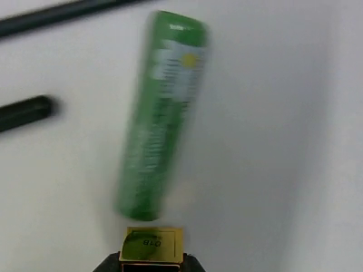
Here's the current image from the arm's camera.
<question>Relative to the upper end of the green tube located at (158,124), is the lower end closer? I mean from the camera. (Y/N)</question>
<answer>N</answer>
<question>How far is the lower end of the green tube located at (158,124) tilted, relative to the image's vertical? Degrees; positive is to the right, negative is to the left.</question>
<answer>-14</answer>
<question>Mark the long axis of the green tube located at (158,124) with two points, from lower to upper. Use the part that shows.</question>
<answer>(134,218) and (185,16)</answer>
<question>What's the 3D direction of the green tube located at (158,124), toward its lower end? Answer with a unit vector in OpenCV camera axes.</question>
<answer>[-0.27, 0.93, 0.27]</answer>
